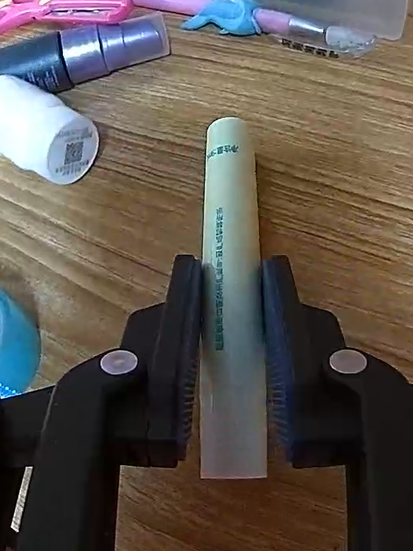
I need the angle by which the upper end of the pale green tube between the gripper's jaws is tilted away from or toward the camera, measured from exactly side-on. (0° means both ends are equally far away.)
26 degrees away from the camera
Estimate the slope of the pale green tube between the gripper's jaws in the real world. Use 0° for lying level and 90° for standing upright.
0 degrees
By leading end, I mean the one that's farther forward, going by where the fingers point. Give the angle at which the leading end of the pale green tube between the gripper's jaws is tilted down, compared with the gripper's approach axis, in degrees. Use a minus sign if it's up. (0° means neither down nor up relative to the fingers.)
-36
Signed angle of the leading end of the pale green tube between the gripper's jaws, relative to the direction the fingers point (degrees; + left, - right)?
0
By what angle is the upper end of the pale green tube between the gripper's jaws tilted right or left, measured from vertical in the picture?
1 degree left
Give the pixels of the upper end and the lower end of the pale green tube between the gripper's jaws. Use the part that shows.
229,117 and 235,479
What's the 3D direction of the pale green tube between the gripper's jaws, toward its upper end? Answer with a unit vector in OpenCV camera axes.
x=0.01, y=-0.91, z=0.42
